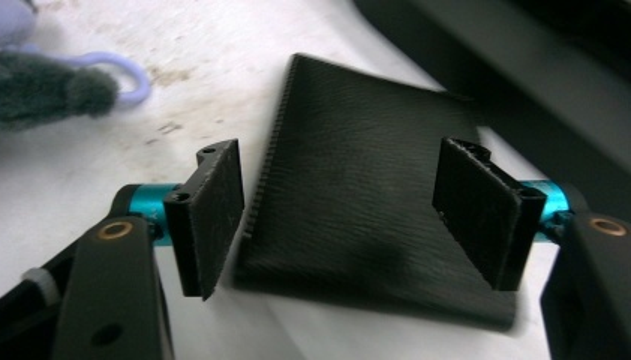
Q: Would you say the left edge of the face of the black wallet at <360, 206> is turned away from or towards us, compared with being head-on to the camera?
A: Towards
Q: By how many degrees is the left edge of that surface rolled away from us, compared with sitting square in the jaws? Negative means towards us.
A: -10
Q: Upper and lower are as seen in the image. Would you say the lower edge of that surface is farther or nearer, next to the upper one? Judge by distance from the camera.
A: Nearer
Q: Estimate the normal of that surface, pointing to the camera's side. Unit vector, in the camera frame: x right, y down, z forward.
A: [0.19, -0.53, -0.83]
